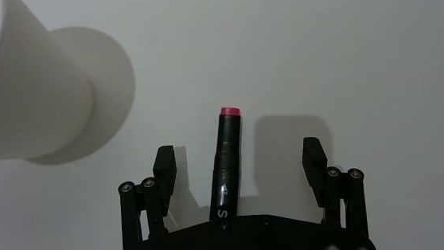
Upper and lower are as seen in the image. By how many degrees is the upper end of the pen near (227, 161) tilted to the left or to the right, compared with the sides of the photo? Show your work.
Ends: upper (231, 107); lower (224, 221)
Result: 4 degrees to the right
